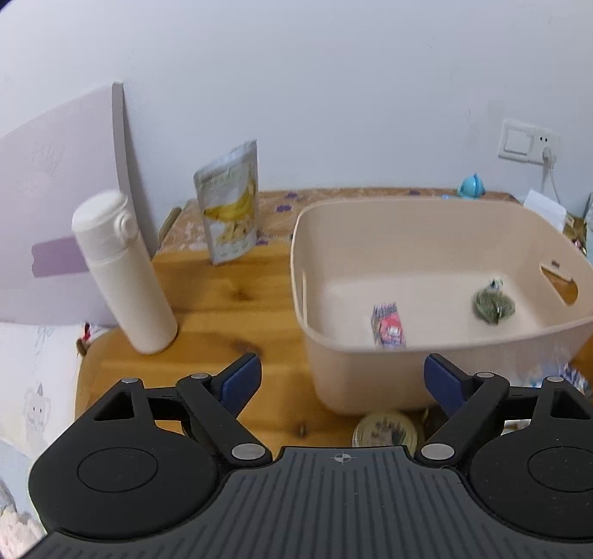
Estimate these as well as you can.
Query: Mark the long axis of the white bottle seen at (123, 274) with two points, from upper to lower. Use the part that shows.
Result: (94, 195) and (162, 350)
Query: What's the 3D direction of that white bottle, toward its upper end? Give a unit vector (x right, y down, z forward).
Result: x=-0.05, y=-0.76, z=-0.65
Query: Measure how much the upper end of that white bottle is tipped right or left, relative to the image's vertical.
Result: 24 degrees left
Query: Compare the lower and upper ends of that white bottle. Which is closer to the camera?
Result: The upper end
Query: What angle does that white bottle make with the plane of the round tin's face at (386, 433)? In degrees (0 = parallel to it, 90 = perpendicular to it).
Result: 88 degrees
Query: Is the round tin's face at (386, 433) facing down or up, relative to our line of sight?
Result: Up
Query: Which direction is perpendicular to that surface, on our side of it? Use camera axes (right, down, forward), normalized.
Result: x=-0.08, y=-0.75, z=-0.65
